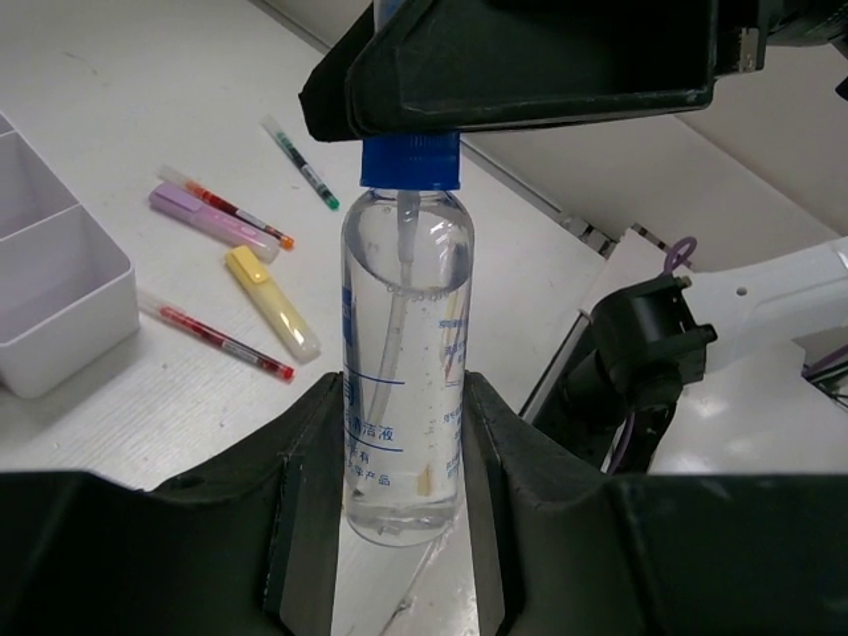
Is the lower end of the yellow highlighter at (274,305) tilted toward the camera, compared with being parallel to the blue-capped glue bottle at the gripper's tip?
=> yes
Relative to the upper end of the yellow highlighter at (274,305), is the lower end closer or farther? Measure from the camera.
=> closer
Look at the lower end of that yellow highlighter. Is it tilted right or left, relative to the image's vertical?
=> right
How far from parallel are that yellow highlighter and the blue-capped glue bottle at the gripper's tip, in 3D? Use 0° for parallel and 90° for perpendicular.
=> 46°
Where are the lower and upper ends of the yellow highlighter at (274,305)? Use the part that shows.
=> (313,359) and (233,249)
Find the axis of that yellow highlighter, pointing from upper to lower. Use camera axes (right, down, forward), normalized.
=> (0.61, 0.77, -0.18)
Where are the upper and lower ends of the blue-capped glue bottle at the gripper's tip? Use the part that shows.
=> (414,132) and (401,545)
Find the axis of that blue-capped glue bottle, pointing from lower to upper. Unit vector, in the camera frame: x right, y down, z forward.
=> (0.04, -0.98, -0.20)
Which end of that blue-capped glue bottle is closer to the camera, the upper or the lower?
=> the upper end
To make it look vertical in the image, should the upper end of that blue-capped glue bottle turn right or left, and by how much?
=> turn it left by 2°
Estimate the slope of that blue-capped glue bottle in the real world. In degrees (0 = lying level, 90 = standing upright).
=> 45°
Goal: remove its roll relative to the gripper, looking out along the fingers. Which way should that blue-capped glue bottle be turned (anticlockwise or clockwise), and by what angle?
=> turn it anticlockwise by 3°
